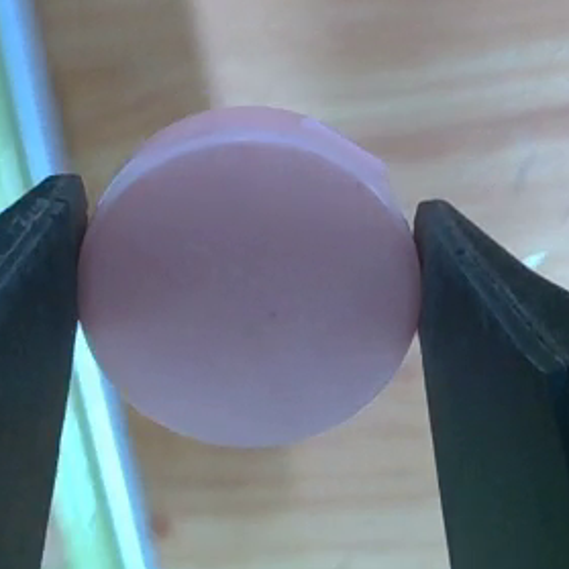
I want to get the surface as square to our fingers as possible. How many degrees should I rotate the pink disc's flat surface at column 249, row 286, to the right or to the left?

0°

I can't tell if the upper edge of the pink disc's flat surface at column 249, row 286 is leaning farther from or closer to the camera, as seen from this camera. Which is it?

Closer to the camera

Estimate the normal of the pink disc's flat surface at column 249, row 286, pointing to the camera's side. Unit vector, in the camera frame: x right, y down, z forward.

(0.02, 0.41, -0.91)

